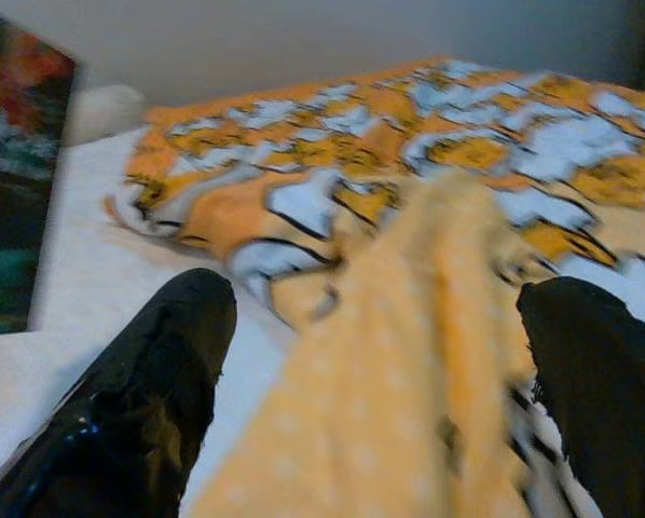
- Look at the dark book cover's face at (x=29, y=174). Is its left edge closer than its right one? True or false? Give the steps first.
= Normal (right, down, forward): [0.84, 0.18, -0.51]
Result: true
